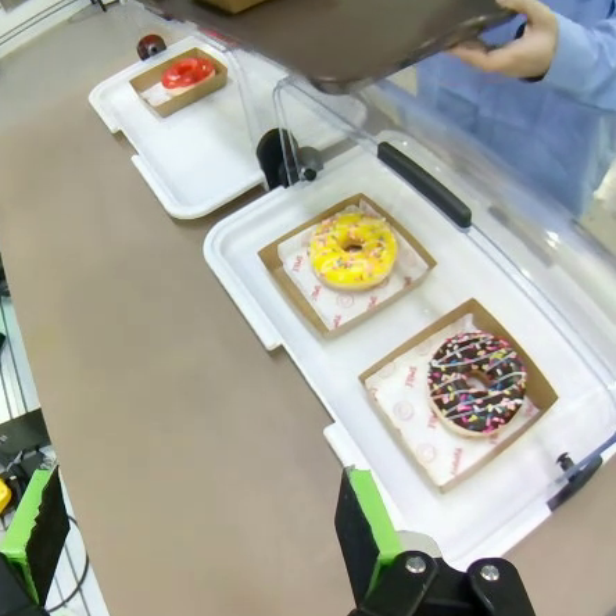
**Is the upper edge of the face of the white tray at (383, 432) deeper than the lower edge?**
Yes

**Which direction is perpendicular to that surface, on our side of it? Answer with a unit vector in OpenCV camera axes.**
x=-0.13, y=-0.52, z=-0.84

